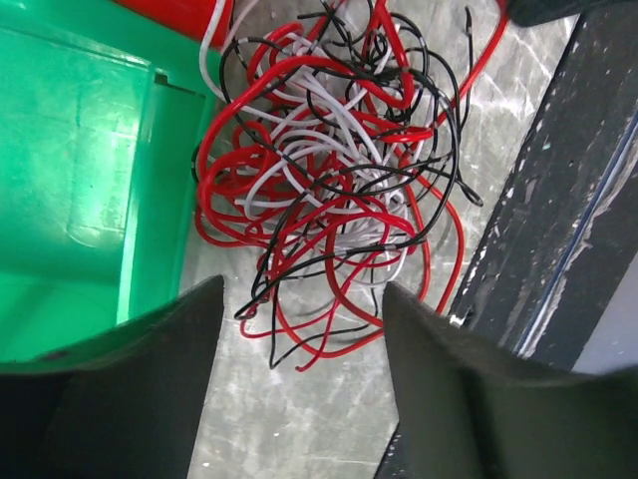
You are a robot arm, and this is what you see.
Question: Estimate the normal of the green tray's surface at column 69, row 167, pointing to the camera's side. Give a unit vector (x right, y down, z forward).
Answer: [0.27, 0.31, -0.91]

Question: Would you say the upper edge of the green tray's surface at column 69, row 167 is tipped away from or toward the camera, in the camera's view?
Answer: toward the camera

